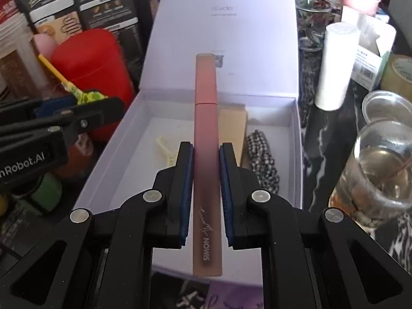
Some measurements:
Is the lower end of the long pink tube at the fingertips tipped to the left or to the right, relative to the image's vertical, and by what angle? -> 0 deg
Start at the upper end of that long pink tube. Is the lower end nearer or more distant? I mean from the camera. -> nearer
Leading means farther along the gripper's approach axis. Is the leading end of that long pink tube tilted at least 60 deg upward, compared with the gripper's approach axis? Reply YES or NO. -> NO
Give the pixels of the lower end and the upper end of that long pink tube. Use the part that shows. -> 207,276 and 205,54
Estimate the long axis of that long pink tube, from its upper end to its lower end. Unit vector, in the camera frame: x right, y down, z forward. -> [0.01, 0.93, -0.37]
